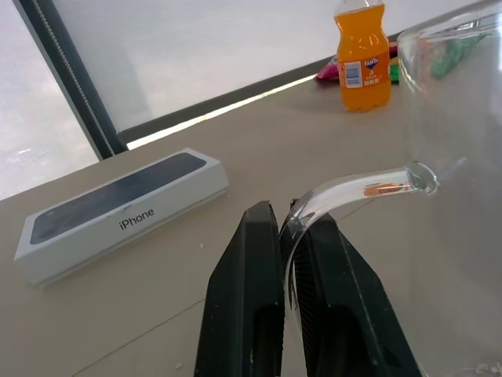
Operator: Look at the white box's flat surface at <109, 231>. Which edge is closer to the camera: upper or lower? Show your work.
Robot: Normal (right, down, forward): [0.44, 0.09, -0.89]
Result: upper
